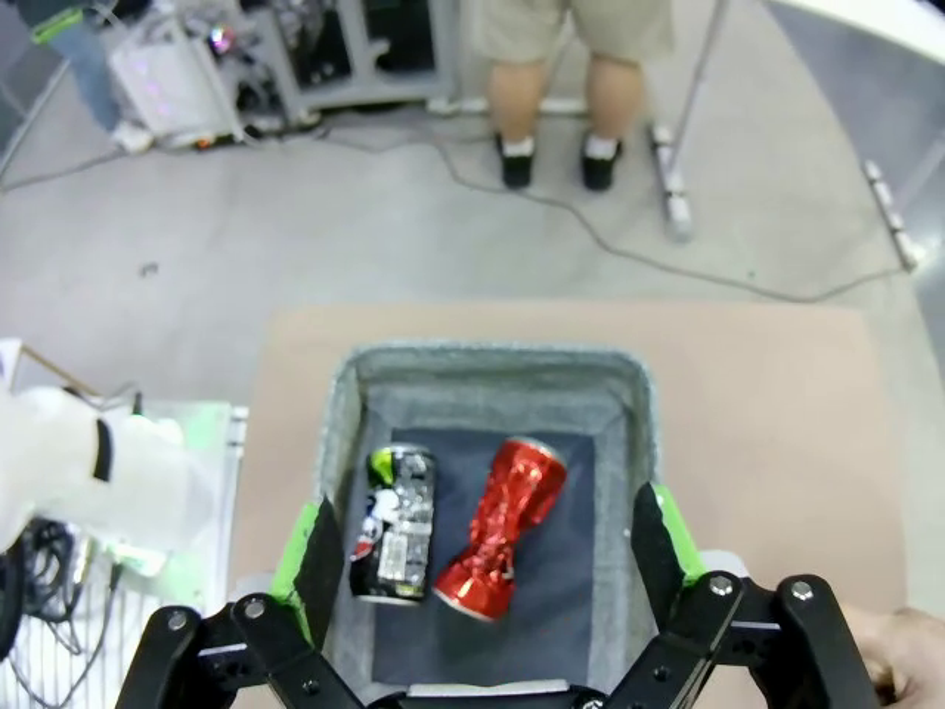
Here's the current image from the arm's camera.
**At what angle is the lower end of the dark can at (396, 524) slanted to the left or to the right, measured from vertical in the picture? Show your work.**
Ends: lower (384, 603); upper (409, 444)
Result: Left by 9 degrees

